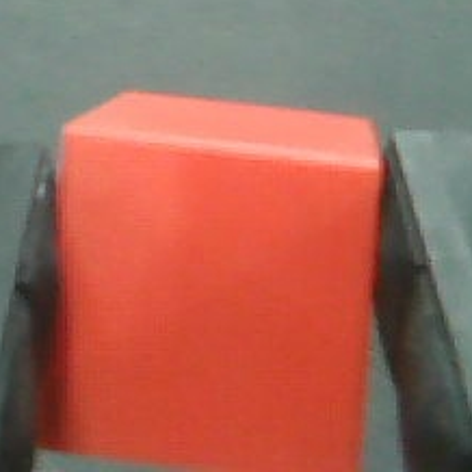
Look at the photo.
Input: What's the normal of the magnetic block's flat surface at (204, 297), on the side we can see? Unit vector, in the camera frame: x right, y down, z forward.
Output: (0.01, 0.42, -0.91)
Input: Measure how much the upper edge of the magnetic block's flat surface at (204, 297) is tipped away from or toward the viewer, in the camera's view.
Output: 28 deg toward
